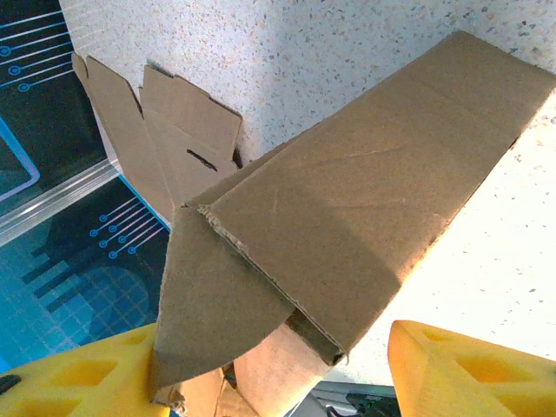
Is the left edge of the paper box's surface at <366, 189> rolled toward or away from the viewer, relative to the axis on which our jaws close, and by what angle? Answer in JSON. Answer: {"direction": "toward", "degrees": 8}
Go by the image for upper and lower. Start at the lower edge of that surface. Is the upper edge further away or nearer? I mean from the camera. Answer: further away
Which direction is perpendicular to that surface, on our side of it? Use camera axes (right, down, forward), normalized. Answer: (0.13, -0.54, -0.83)
